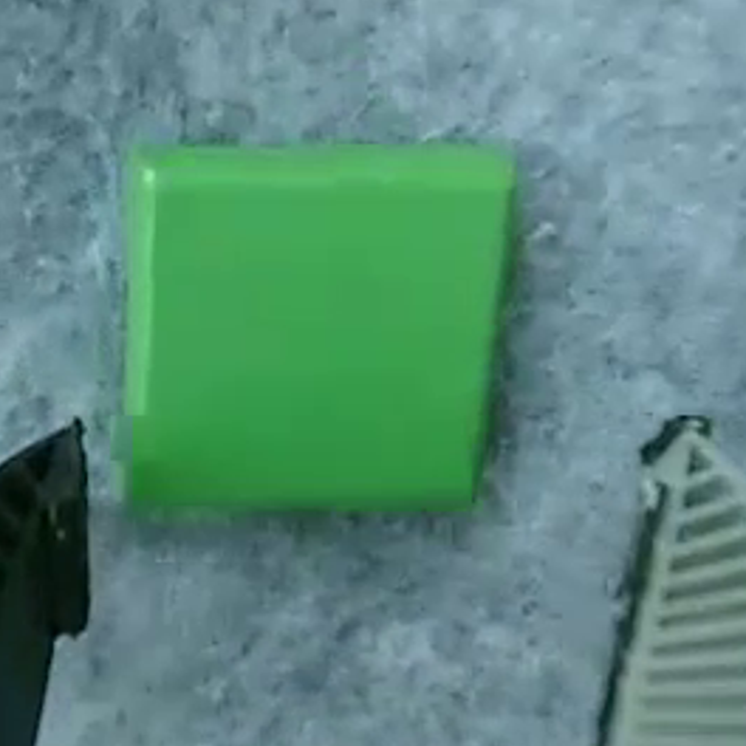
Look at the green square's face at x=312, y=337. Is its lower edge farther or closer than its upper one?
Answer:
Farther
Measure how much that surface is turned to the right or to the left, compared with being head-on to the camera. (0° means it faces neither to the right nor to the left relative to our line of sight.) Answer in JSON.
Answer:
{"direction": "right", "degrees": 5}
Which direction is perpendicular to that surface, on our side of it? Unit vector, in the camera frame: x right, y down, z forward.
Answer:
(0.13, 0.38, -0.92)
